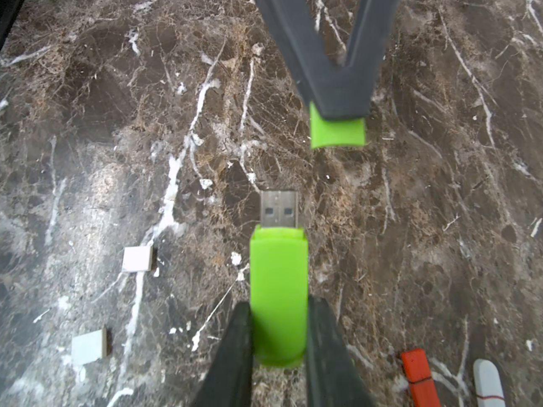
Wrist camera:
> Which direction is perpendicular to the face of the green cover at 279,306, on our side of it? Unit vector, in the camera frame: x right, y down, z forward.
x=-0.07, y=0.26, z=-0.96
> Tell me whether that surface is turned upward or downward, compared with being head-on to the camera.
Down.
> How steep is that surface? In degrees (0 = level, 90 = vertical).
32 deg.
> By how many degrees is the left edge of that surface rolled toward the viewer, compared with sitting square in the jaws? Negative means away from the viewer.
-2
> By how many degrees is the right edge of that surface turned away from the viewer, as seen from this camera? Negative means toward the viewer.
-3
